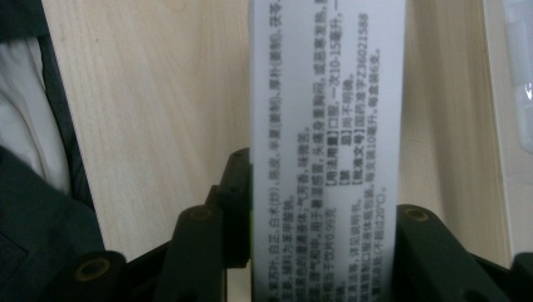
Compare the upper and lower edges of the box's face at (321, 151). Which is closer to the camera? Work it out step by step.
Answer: Normal (right, down, forward): x=0.07, y=0.17, z=-0.98
Result: the upper edge
